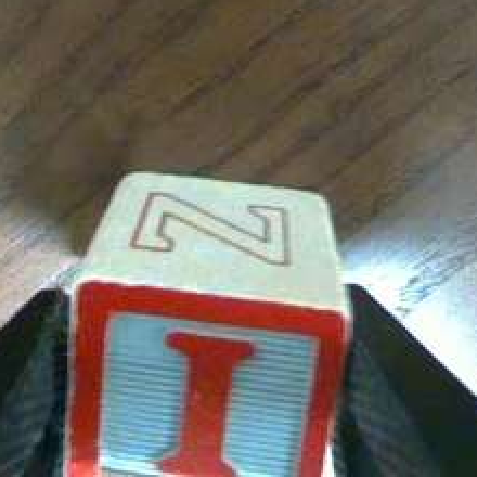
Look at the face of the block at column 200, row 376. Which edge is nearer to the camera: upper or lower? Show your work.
Normal (right, down, forward): [0.00, 0.41, -0.91]
Result: The upper edge.
